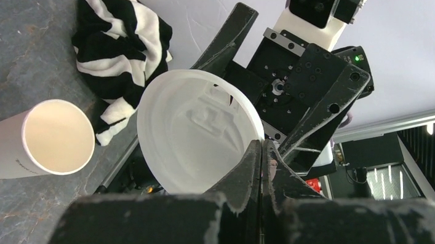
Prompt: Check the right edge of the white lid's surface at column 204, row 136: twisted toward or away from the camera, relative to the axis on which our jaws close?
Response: toward

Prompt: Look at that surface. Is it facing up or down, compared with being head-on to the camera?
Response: down

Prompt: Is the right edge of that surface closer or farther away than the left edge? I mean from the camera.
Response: closer

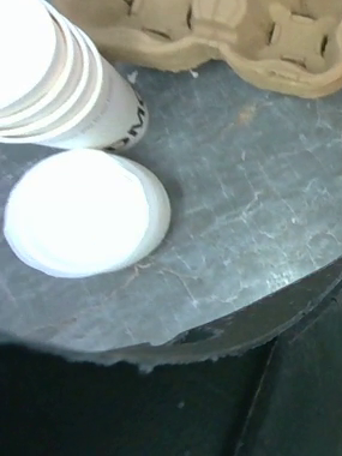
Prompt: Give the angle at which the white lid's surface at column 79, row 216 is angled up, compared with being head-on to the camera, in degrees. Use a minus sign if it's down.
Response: 1

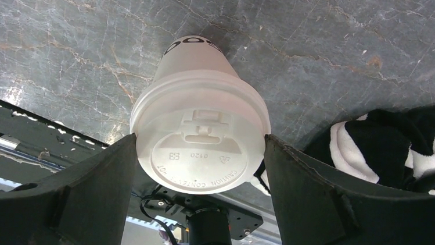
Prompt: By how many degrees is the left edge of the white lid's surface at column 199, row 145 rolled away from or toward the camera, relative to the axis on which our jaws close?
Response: toward by 1 degree

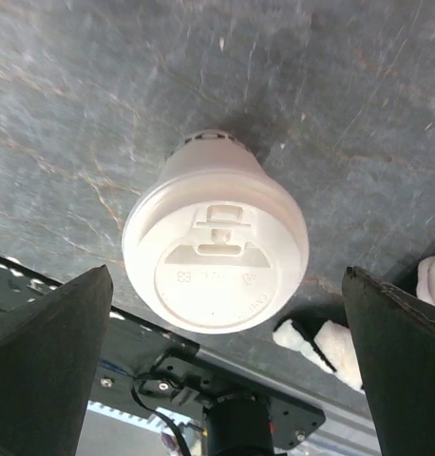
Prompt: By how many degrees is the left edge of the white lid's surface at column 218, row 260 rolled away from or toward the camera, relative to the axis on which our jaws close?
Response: toward by 5 degrees

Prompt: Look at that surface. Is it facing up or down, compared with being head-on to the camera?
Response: down

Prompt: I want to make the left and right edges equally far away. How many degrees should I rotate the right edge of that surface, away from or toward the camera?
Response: turn it toward the camera by 4 degrees

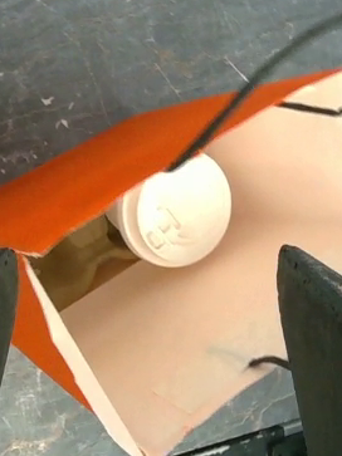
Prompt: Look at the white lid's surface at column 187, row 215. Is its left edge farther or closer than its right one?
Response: closer

